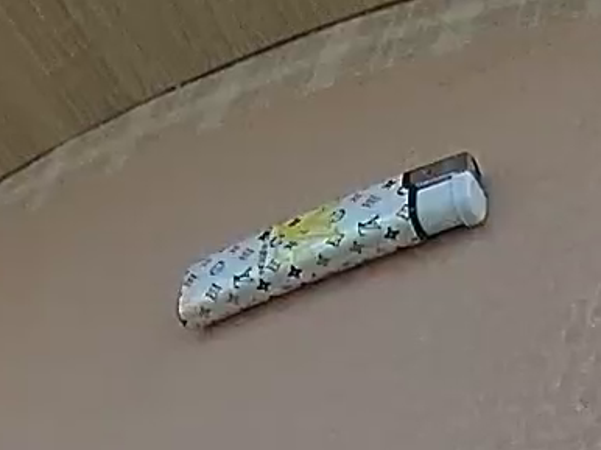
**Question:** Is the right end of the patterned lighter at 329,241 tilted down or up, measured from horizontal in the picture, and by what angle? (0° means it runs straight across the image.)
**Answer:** 23° up

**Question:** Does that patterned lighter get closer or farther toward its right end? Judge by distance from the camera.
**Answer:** closer

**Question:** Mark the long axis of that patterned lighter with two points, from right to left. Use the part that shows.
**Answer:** 486,180 and 176,313

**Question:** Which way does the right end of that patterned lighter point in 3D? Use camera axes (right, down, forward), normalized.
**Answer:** [0.83, -0.39, -0.40]

